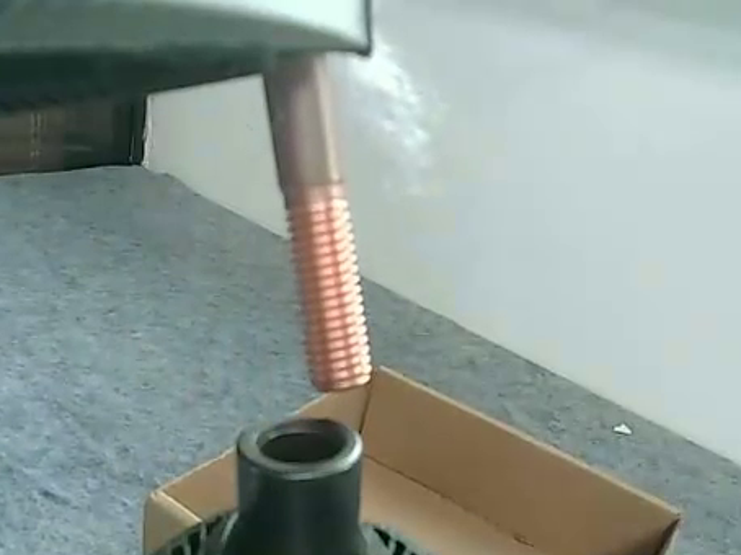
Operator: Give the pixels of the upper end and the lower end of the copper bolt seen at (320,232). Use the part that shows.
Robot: (293,58) and (344,389)
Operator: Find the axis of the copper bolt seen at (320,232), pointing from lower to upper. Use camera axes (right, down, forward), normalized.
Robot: (-0.15, -0.99, 0.01)
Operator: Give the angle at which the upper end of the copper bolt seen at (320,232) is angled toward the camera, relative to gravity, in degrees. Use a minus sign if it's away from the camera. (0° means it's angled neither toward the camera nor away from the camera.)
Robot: -23
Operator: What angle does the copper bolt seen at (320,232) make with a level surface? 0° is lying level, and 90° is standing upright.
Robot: 61°
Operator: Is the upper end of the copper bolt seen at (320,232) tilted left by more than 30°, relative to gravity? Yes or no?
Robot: no
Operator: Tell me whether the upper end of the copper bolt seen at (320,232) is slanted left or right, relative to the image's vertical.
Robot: left
